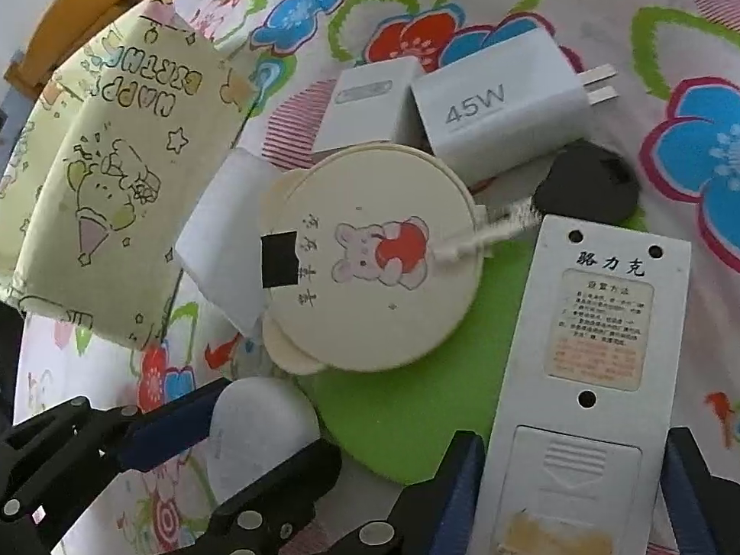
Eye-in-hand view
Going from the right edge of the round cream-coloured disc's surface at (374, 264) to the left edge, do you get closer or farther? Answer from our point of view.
farther
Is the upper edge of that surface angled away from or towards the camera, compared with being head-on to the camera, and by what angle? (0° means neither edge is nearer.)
14° away
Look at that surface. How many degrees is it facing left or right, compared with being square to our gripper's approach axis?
10° right
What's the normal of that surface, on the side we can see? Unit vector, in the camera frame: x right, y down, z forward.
(-0.26, -0.20, -0.94)
